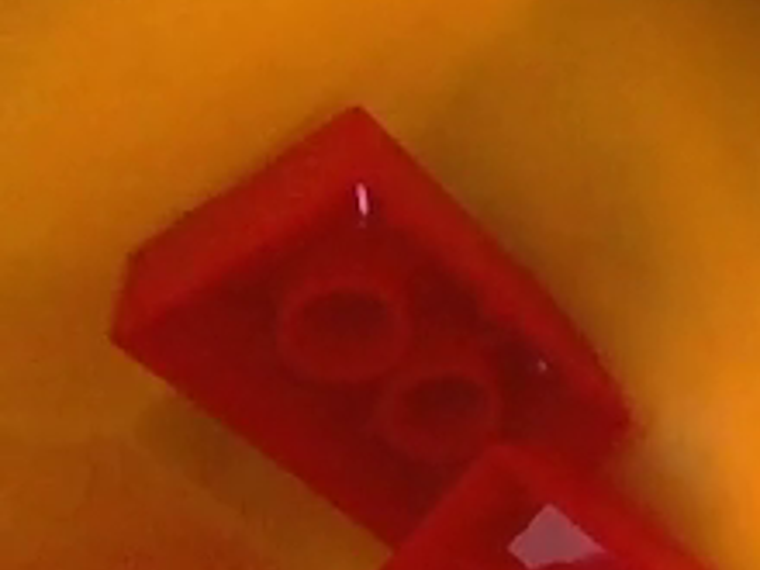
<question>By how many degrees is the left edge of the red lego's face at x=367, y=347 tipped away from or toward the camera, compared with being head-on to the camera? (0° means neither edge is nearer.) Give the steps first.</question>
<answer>Normal (right, down, forward): x=0.07, y=0.34, z=-0.94
Result: toward by 4°</answer>
